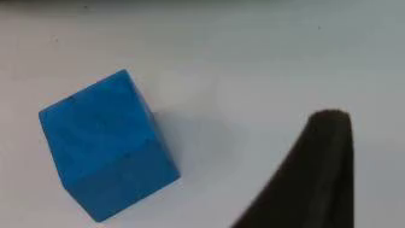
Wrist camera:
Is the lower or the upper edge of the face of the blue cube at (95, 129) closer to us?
lower
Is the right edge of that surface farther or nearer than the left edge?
nearer
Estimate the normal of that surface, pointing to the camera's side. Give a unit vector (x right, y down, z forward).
x=-0.24, y=-0.49, z=-0.84
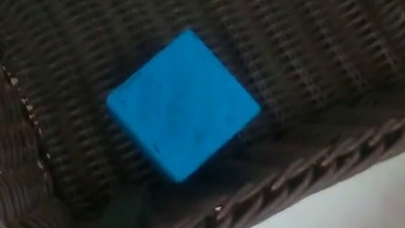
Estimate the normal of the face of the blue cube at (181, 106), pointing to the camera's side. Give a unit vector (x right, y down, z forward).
x=0.13, y=-0.15, z=-0.98
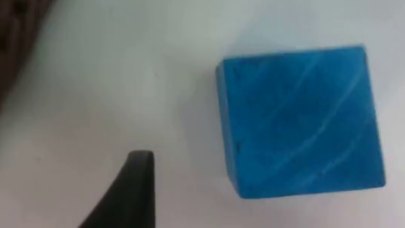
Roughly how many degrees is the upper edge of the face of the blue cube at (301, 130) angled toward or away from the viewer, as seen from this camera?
toward by 2 degrees
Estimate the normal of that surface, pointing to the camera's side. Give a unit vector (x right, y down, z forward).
x=0.01, y=0.01, z=-1.00
